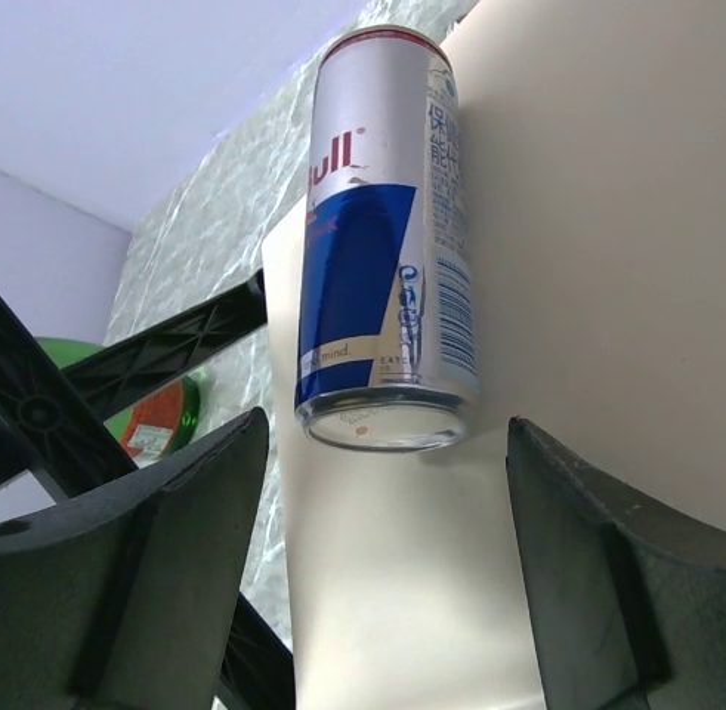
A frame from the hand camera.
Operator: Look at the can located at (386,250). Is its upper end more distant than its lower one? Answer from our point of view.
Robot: yes
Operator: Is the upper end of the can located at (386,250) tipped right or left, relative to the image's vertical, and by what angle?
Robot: left by 1°
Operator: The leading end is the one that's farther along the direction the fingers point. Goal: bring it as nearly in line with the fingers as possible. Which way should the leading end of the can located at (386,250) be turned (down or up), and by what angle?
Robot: turn it down by 18°
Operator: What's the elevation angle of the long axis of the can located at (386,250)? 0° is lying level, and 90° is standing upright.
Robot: 2°
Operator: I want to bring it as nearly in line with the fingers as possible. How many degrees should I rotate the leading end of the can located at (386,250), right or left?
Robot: turn it right by 2°
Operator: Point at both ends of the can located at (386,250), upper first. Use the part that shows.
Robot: (383,25) and (389,450)
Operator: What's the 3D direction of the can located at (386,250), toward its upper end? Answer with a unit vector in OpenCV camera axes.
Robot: x=0.00, y=-0.92, z=0.38
